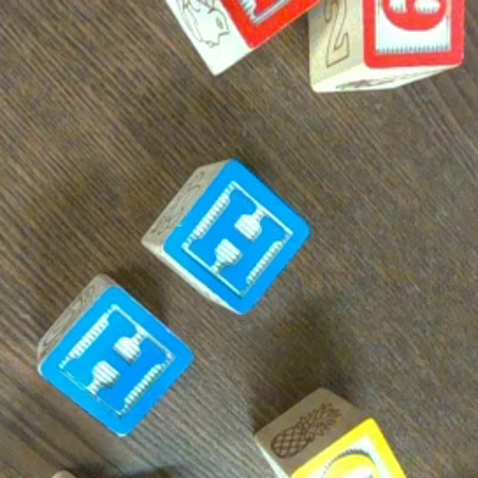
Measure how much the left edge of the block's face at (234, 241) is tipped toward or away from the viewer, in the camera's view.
18° toward
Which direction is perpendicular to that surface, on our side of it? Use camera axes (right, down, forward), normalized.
[0.32, 0.06, -0.94]
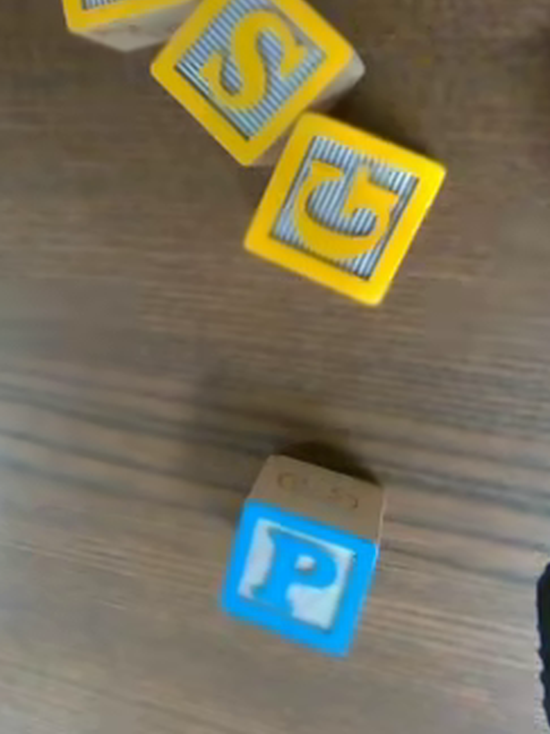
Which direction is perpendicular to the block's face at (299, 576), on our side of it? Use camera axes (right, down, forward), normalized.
[-0.16, 0.22, -0.96]
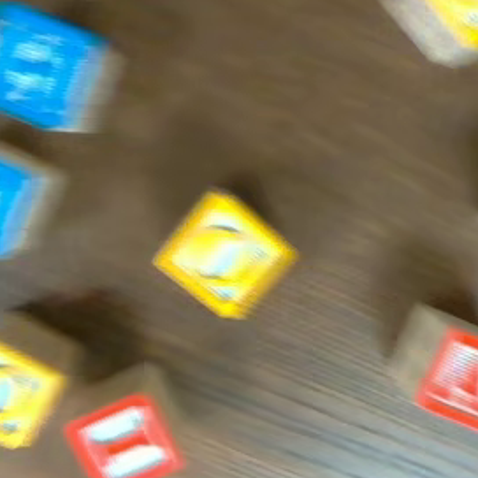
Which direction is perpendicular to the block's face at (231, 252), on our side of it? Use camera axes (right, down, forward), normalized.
[0.01, 0.16, -0.99]
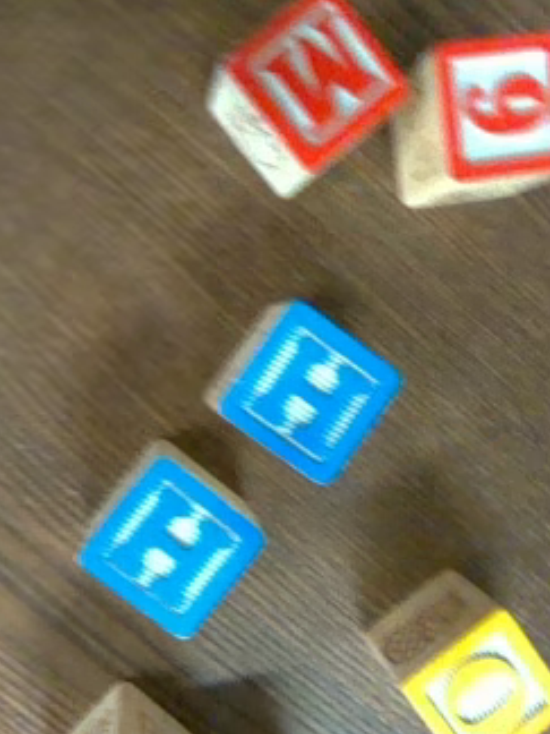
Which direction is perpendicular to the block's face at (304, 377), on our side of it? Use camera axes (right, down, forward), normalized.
[0.16, 0.03, -0.99]
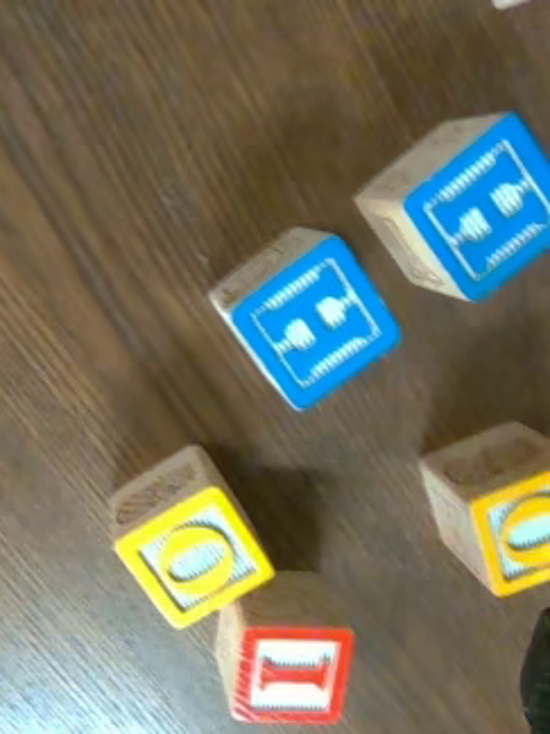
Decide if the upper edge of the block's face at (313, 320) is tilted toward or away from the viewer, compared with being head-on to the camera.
toward
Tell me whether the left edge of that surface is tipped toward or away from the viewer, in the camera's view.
toward
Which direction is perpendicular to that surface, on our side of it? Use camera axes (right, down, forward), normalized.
[0.24, 0.24, -0.94]
